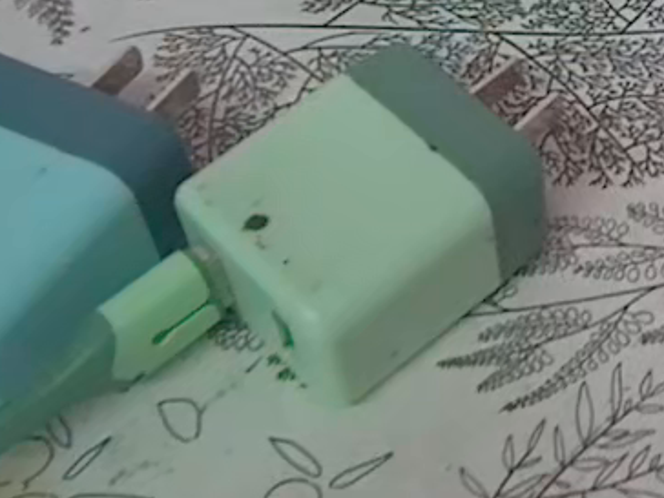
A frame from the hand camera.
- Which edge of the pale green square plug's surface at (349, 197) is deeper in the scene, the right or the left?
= the left edge
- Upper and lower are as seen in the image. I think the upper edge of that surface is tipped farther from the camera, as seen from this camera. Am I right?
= yes
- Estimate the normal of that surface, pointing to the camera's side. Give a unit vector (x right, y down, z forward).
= [-0.19, -0.58, -0.79]
